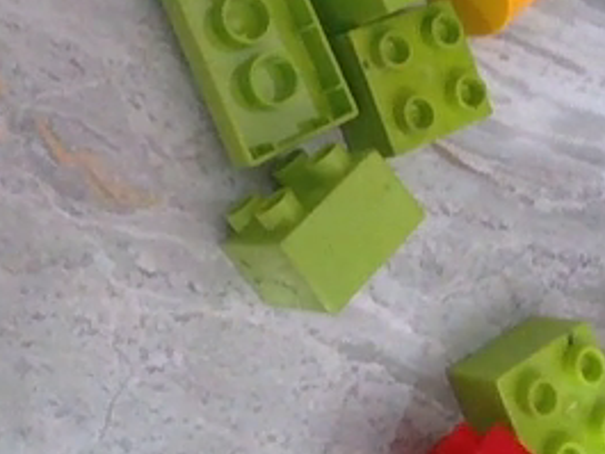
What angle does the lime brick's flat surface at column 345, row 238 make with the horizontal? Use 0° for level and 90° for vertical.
1 degree.
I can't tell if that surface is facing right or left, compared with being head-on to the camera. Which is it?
Right.
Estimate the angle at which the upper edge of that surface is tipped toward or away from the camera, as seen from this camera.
Away by 1 degree.
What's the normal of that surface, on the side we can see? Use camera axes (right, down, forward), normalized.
x=0.45, y=-0.02, z=-0.89
